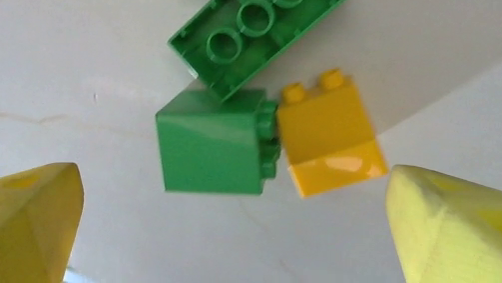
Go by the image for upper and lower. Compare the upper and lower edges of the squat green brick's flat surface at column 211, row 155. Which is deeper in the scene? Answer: lower
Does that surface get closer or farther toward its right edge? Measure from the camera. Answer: closer
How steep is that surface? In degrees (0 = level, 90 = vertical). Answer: 1°
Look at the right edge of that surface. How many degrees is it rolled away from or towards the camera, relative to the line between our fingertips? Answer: towards by 13°
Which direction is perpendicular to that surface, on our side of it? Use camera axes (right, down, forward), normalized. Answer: x=-0.18, y=0.38, z=-0.91
